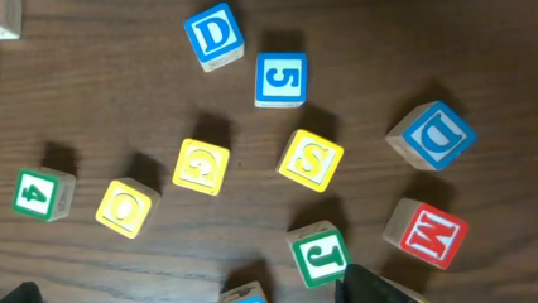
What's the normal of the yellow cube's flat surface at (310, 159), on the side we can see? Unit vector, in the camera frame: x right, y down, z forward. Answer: (0.04, 0.00, -1.00)
